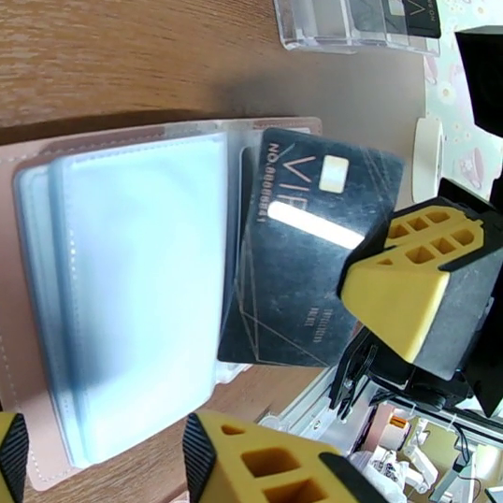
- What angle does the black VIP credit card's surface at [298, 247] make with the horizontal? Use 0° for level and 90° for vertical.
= 50°
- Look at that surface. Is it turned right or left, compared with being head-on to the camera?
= right
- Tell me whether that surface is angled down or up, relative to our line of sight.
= down
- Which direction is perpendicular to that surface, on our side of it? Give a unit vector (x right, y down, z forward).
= (0.09, 0.39, -0.92)
